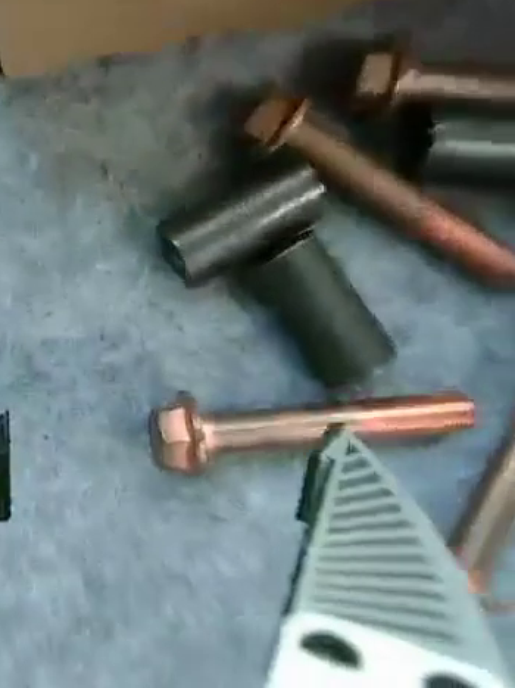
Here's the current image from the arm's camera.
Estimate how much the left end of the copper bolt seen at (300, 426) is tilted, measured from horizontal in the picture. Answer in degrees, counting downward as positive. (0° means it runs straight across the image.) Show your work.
Ends: left (151, 442); right (475, 406)
Result: 6

